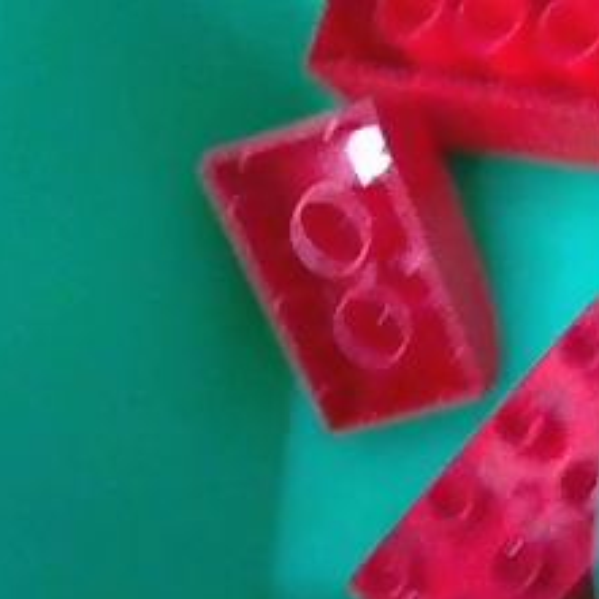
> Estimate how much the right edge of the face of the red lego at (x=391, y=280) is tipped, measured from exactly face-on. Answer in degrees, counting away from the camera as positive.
-25
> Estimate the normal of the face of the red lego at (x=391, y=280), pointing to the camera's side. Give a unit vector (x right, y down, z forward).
(-0.49, 0.10, -0.87)
